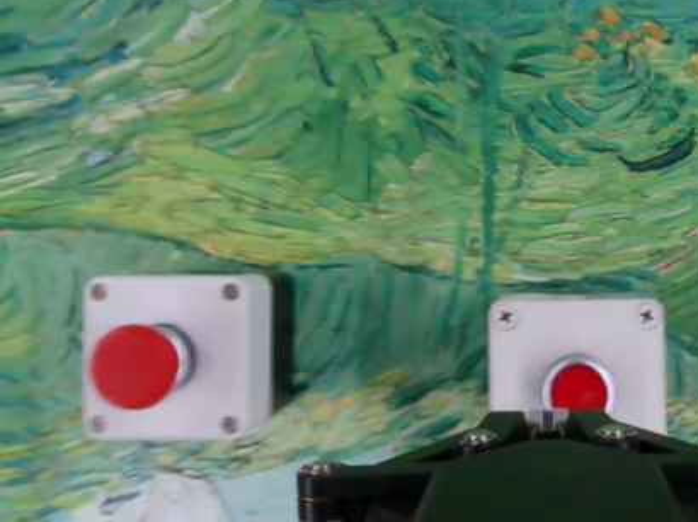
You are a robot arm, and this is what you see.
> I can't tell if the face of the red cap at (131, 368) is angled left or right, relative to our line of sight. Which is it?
left
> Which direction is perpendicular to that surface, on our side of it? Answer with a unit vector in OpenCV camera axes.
(-0.15, -0.02, -0.99)
